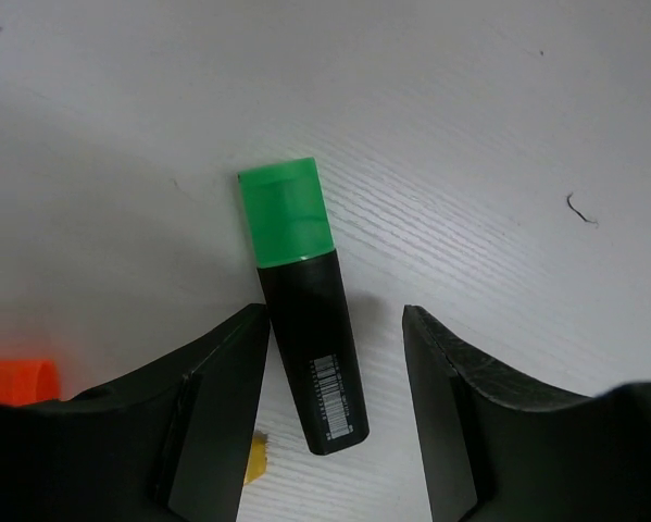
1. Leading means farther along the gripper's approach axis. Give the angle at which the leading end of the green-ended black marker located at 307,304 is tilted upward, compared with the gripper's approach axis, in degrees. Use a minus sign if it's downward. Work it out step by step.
Ends: upper 275,164; lower 341,450
Axis, lower to upper (right, down, forward): x=-0.21, y=-0.97, z=-0.15
Fingers: x=0.03, y=-0.77, z=0.64
Result: 50
